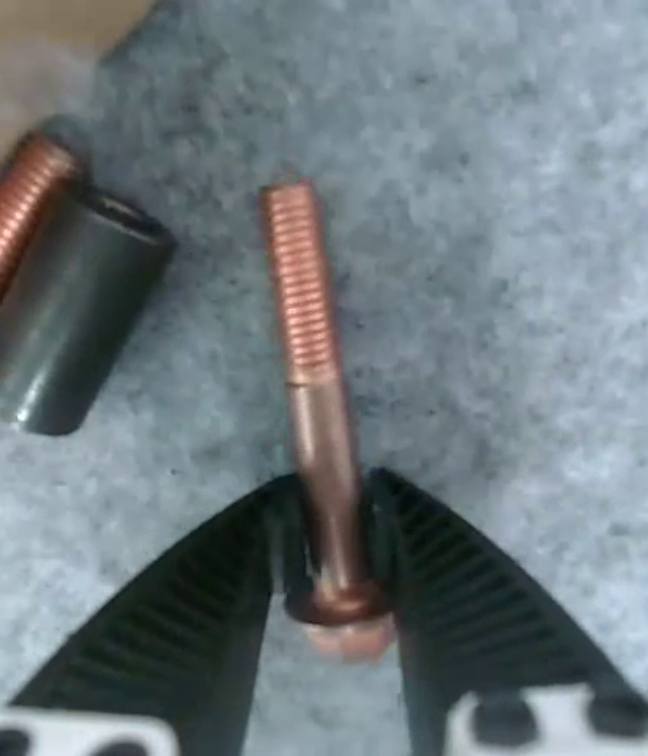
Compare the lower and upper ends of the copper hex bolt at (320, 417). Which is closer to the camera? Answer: upper
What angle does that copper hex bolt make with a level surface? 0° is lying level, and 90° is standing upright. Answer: 5 deg
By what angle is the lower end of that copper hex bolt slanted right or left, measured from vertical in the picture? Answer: 9 deg right
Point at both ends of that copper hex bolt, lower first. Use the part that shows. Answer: (356, 658) and (285, 184)
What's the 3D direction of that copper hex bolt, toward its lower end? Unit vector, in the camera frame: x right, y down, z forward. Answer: (0.14, 0.98, 0.17)
